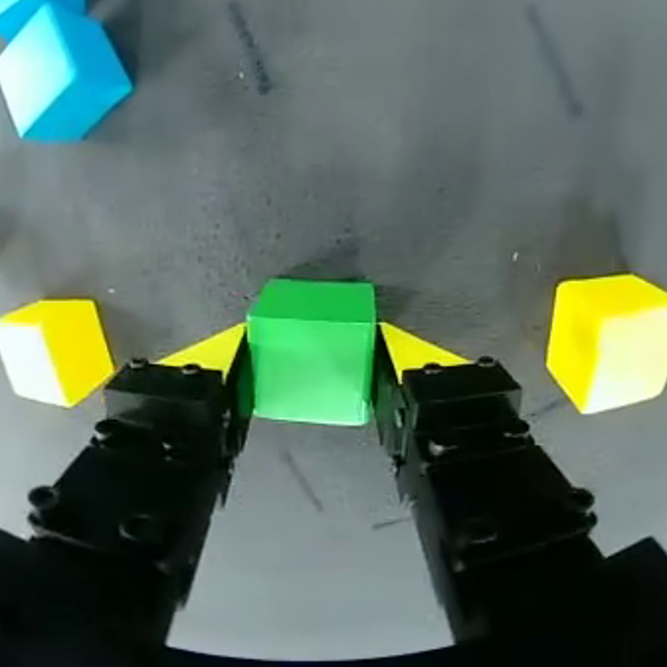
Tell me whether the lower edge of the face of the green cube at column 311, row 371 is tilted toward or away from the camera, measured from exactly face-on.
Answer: away from the camera
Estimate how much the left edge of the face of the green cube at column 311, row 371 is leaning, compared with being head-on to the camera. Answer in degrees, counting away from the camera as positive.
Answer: 8
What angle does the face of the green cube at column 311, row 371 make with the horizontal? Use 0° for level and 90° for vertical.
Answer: 2°
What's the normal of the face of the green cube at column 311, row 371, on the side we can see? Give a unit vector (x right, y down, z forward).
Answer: [-0.07, 0.41, -0.91]
